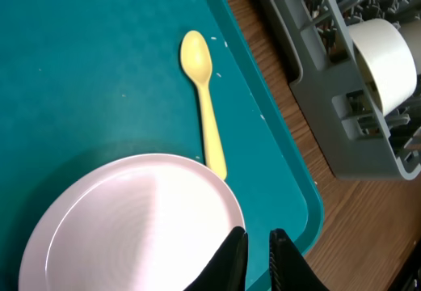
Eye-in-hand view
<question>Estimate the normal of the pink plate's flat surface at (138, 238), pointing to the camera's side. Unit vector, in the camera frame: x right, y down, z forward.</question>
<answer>x=0.35, y=-0.01, z=-0.94</answer>
